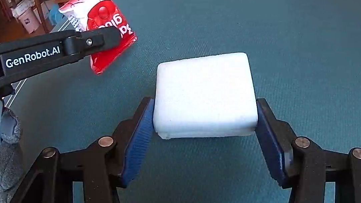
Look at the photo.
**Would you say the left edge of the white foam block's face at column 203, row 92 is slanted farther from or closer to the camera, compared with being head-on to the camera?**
farther

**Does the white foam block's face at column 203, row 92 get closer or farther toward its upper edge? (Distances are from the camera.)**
farther

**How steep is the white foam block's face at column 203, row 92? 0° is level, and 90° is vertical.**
9 degrees

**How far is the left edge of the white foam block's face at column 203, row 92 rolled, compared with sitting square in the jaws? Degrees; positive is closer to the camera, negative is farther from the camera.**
-8

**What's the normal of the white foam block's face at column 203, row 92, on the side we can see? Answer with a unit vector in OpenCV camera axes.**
[-0.23, -0.37, -0.90]

